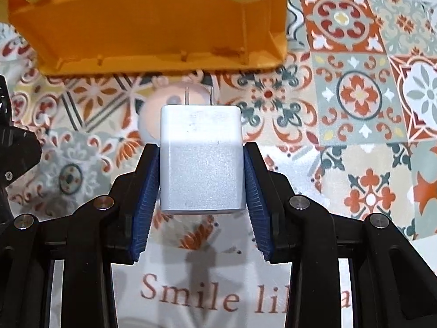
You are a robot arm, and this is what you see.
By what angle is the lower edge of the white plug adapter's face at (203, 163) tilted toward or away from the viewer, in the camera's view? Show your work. Normal (right, down, forward): (0.09, -0.03, -1.00)
Result: Toward by 2 deg
